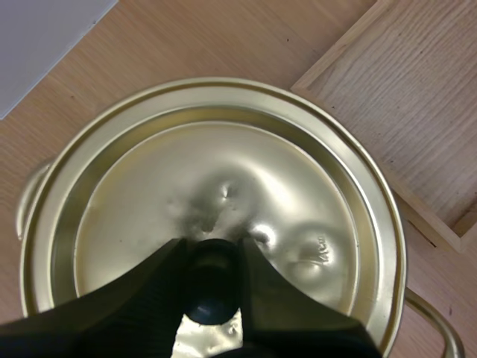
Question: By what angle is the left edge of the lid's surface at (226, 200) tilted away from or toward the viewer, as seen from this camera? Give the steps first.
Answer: Normal (right, down, forward): x=-0.03, y=0.03, z=-1.00
Result: away from the viewer by 4 degrees

